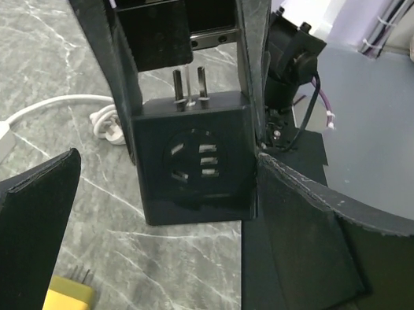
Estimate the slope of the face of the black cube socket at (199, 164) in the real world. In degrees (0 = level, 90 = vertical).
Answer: 61 degrees.
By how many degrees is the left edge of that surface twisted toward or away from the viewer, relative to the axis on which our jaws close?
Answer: Away by 5 degrees.
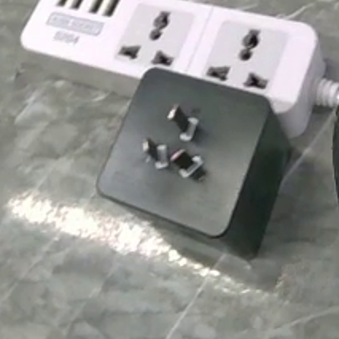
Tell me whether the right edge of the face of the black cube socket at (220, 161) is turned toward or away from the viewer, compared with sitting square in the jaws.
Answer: Toward.
